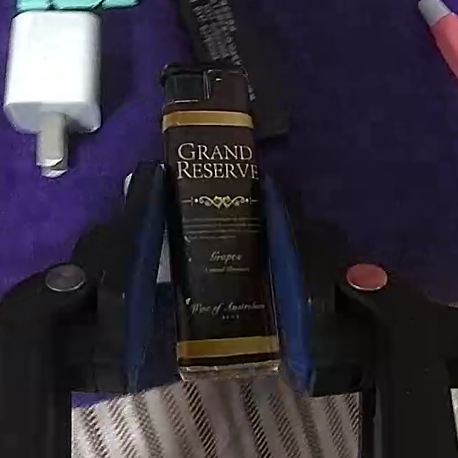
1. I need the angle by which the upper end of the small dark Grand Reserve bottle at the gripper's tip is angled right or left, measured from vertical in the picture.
Left by 4°.
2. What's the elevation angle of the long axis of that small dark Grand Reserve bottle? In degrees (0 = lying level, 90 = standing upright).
1°.
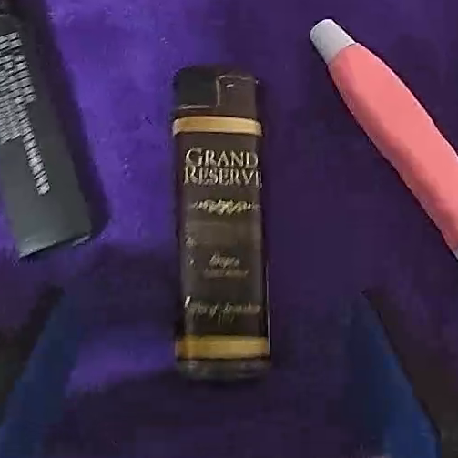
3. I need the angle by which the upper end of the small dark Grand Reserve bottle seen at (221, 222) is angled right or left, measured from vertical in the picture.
0°.
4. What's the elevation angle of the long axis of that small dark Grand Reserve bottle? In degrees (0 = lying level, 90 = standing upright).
2°.
